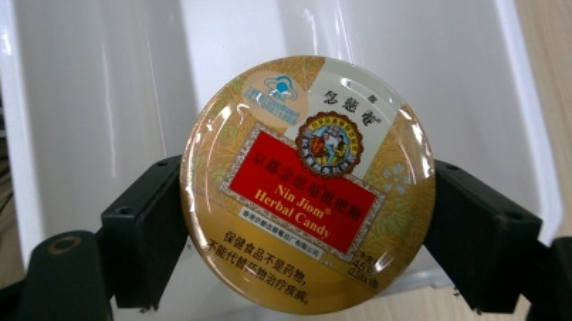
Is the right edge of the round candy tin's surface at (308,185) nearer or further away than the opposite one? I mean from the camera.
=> Further away.
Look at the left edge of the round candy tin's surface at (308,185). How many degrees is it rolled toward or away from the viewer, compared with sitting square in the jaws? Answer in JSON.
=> {"direction": "toward", "degrees": 2}
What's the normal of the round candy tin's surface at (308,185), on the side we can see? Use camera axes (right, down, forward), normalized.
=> (0.09, 0.01, -1.00)
